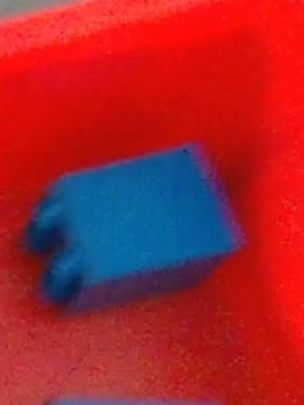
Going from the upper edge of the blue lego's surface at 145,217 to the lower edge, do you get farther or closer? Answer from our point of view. Closer.
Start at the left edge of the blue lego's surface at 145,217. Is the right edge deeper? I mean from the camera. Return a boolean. True
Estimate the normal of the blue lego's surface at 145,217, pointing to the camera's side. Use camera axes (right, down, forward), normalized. [0.28, -0.39, -0.88]
